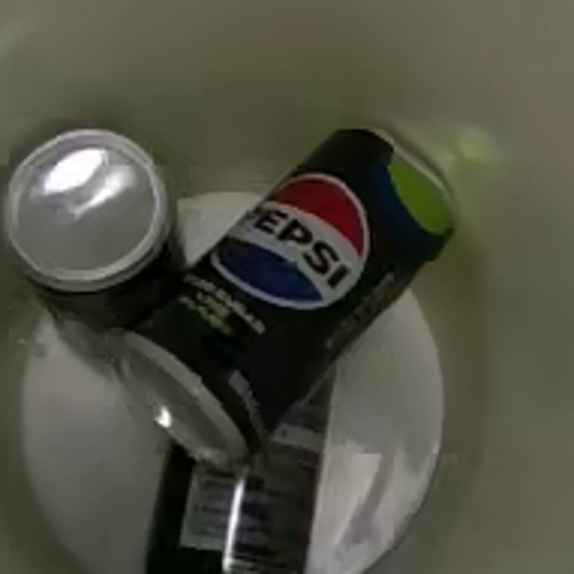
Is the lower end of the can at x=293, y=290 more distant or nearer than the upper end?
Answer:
Nearer
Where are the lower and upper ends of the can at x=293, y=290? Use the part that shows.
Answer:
x=163, y=427 and x=418, y=158
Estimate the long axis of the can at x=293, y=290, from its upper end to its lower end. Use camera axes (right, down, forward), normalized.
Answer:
x=-0.67, y=0.70, z=-0.26
